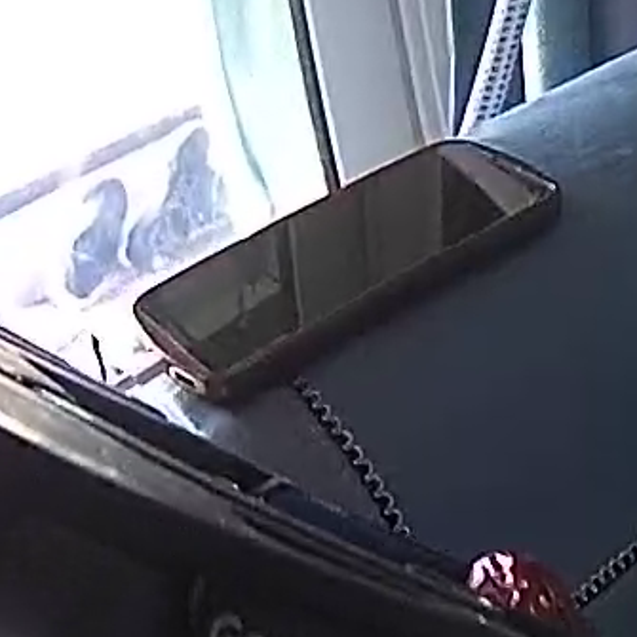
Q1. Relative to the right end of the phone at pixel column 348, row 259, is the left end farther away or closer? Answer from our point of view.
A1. Closer

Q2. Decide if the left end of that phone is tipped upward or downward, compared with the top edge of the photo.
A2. Down

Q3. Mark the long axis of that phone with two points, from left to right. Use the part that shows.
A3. column 157, row 368 and column 545, row 158

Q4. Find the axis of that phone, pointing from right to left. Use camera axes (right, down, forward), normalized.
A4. (-0.81, 0.43, -0.40)

